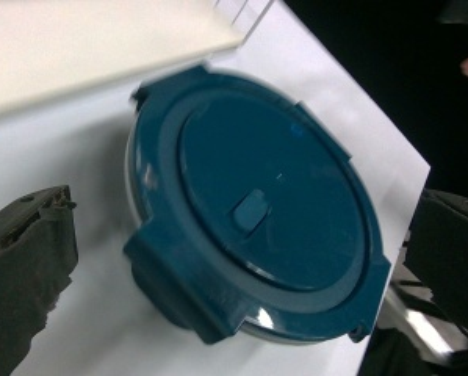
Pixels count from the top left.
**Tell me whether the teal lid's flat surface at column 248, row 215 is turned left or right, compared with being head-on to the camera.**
Right.

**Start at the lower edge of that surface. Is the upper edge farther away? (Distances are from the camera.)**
Yep.

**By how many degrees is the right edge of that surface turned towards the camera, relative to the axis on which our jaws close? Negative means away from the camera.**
-28

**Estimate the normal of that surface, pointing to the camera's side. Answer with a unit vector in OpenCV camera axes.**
(0.52, -0.49, -0.70)

